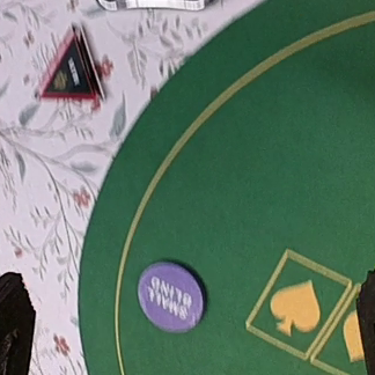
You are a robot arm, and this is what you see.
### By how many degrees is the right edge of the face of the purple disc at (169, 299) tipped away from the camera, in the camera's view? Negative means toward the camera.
-30

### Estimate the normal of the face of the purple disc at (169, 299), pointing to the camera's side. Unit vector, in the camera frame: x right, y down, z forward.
[-0.44, 0.04, -0.90]

